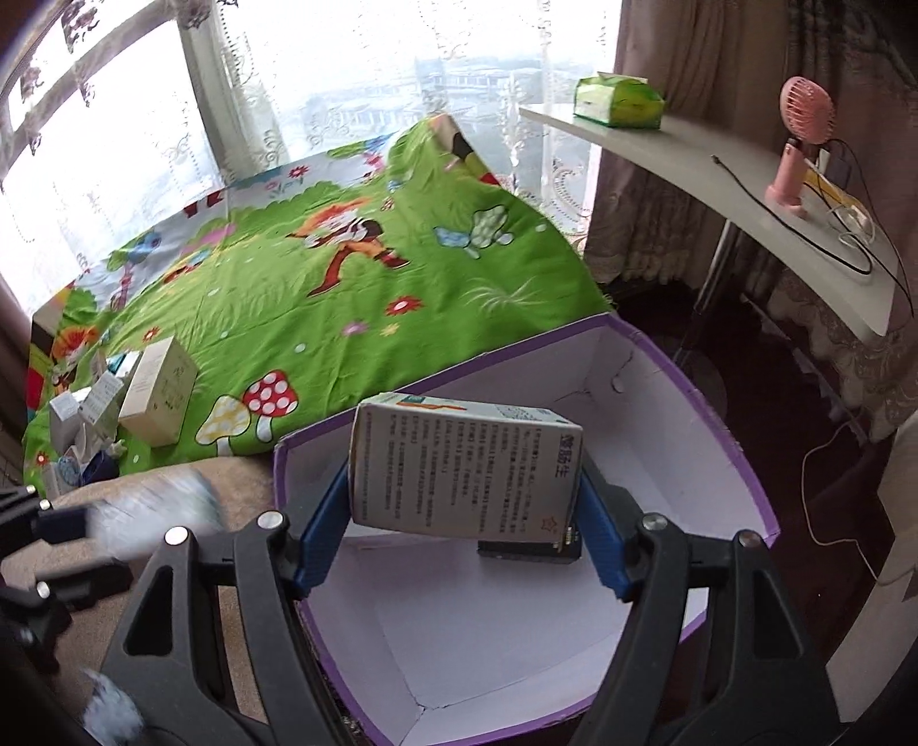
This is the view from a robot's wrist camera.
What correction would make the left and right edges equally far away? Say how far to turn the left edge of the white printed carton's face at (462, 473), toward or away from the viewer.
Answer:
turn it 1° away from the viewer
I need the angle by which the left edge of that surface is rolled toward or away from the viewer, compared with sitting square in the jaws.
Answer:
1° toward
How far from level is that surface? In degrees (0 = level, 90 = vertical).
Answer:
40°
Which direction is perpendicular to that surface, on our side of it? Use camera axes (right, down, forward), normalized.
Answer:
x=0.00, y=0.03, z=-1.00
